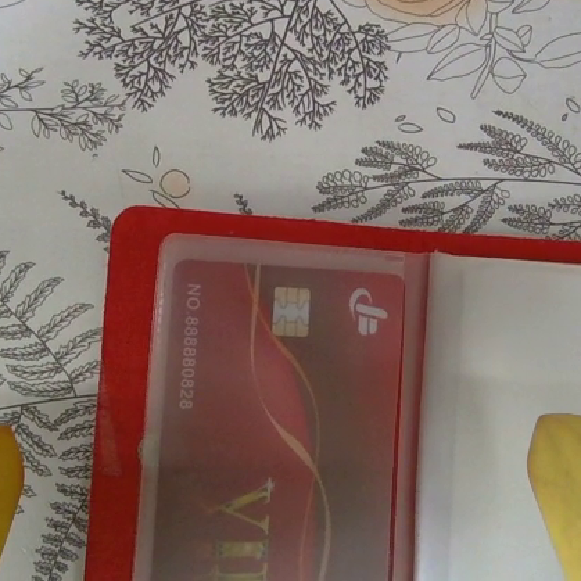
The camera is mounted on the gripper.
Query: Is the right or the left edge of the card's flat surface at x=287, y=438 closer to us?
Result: left
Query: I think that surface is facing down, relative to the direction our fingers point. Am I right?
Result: no
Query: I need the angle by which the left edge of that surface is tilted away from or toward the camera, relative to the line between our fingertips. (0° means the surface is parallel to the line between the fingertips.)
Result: toward by 9°
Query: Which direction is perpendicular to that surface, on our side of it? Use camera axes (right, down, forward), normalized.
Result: x=0.18, y=-0.01, z=-0.98
